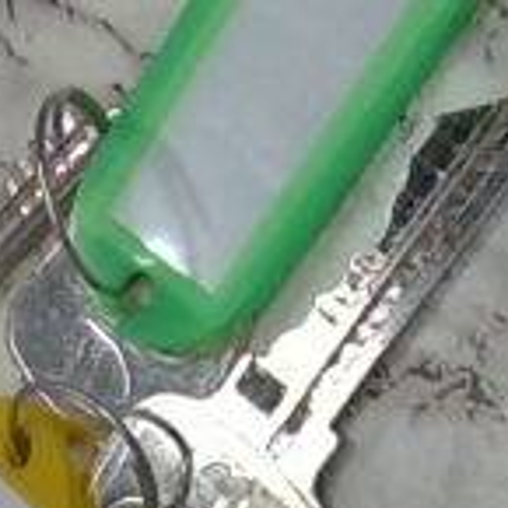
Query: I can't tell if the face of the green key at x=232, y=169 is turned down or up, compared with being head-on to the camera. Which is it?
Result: Up
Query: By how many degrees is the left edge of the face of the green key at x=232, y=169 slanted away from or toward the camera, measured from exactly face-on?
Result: Away from the camera by 26 degrees
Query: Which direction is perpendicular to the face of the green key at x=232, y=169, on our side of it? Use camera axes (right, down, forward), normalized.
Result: x=-0.40, y=-0.24, z=-0.88
